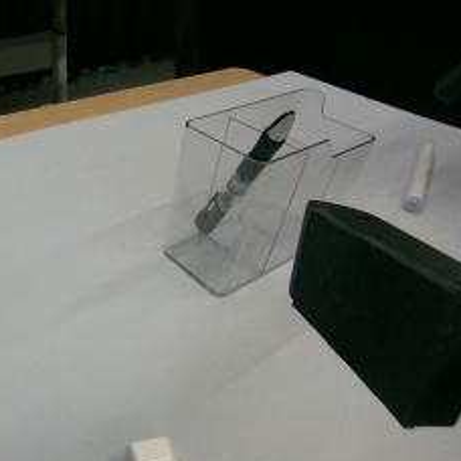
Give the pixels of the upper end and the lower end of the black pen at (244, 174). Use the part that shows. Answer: (294, 112) and (198, 231)
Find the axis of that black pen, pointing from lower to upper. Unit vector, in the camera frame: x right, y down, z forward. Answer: [0.47, -0.55, -0.70]
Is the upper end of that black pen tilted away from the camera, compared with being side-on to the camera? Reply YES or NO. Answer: NO
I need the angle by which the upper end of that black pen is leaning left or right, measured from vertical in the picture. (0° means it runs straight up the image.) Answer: Right by 38 deg
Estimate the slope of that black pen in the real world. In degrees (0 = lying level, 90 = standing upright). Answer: 68 deg
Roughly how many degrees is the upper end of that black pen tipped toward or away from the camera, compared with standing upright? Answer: Toward by 12 deg
